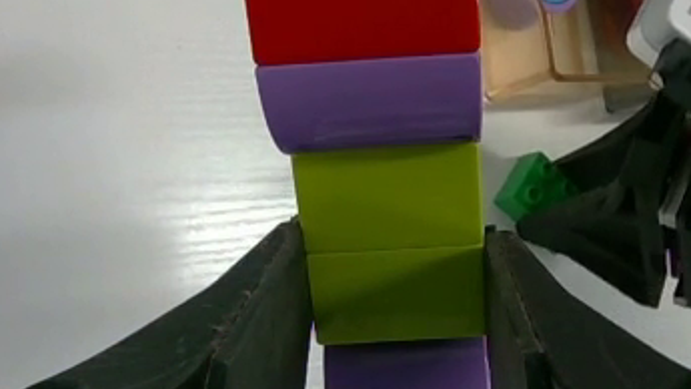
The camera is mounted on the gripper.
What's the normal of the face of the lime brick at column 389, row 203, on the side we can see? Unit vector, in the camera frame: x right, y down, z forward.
x=-0.10, y=0.51, z=-0.86
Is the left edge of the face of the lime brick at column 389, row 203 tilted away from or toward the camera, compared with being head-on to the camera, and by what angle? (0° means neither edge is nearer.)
3 deg away
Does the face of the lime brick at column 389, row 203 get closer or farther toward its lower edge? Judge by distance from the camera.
Farther
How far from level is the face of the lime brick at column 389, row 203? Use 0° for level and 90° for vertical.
46 deg
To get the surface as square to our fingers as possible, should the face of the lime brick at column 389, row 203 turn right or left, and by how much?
0 deg
